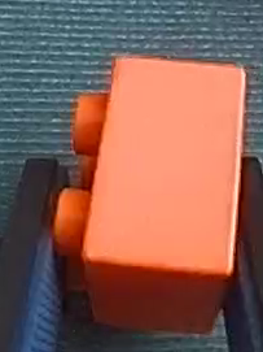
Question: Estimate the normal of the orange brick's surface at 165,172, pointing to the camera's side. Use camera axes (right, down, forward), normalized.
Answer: x=0.05, y=-0.46, z=-0.89

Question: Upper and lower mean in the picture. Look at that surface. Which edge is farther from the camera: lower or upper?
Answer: The upper edge

